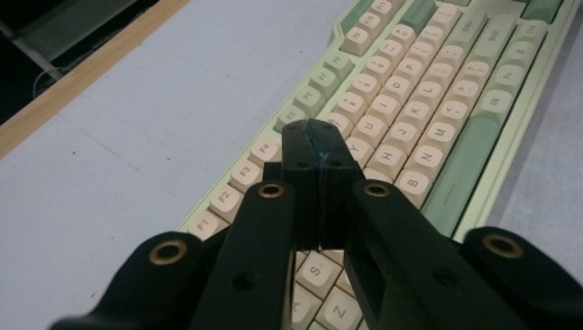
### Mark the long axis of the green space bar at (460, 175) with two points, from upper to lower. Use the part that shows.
(488, 117) and (433, 229)

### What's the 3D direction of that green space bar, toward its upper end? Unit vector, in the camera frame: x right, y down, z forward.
(0.57, -0.75, 0.34)

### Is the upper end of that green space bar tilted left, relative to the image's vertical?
nope

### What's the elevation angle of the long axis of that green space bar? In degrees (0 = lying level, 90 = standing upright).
0 degrees

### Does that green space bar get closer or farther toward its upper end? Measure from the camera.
farther

